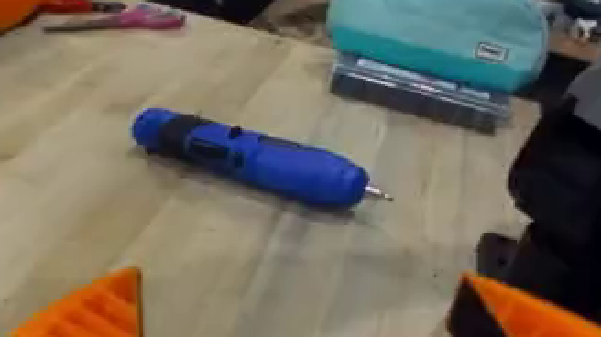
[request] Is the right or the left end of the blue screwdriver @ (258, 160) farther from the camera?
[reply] Left.
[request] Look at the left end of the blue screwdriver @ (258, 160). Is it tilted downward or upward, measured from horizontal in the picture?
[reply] Up.
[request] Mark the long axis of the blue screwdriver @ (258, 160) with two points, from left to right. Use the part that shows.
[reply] (133, 122) and (390, 199)
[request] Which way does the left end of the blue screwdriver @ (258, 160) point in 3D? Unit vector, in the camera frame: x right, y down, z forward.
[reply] x=-0.94, y=-0.30, z=0.13
